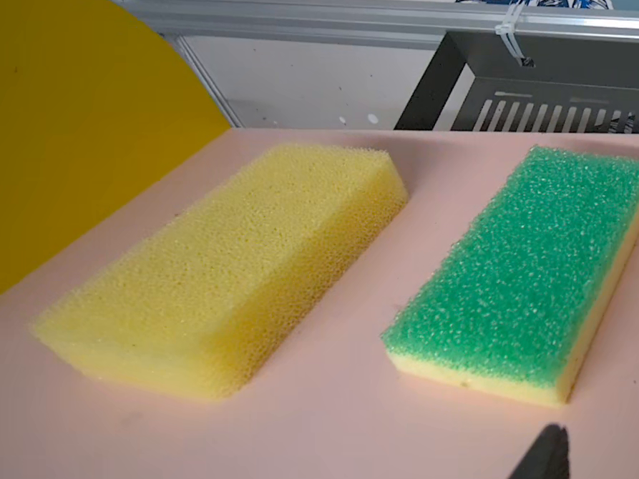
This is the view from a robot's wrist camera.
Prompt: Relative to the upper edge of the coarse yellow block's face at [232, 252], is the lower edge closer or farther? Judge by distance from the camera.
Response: Closer.

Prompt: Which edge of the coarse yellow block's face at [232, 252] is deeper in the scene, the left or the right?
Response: Left.

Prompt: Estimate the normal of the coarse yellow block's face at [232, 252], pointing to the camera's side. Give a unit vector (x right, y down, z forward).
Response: (-0.41, -0.72, -0.56)

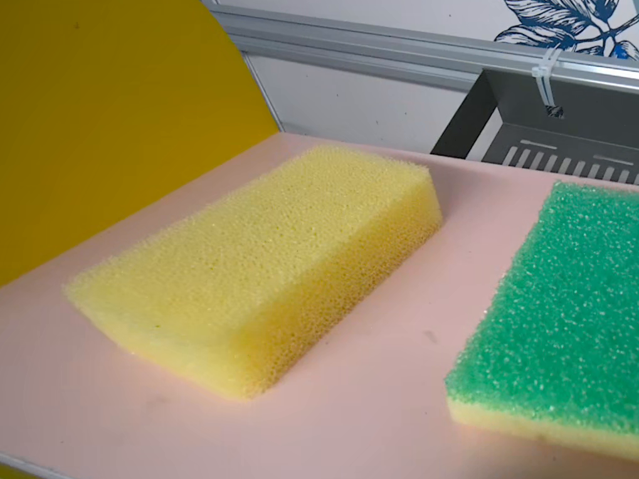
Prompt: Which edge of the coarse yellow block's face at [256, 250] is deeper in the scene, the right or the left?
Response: Left.

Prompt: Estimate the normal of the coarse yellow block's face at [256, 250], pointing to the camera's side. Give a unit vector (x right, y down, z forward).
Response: (-0.34, -0.79, -0.51)

